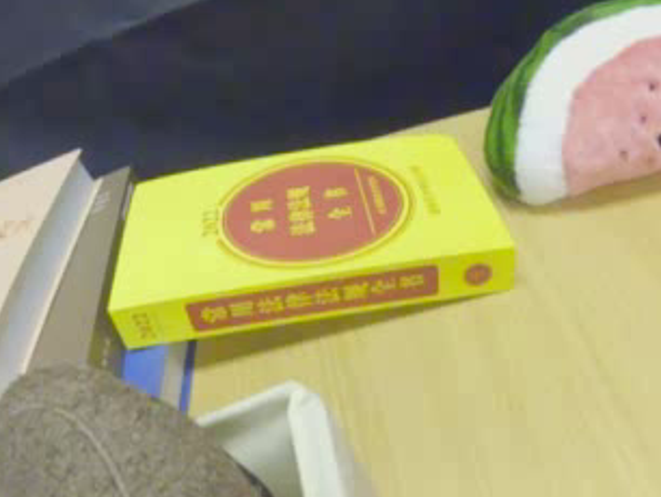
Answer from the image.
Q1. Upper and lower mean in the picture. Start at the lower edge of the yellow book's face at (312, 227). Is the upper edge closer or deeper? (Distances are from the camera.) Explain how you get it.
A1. Normal (right, down, forward): x=-0.13, y=-0.77, z=-0.62
Result: deeper

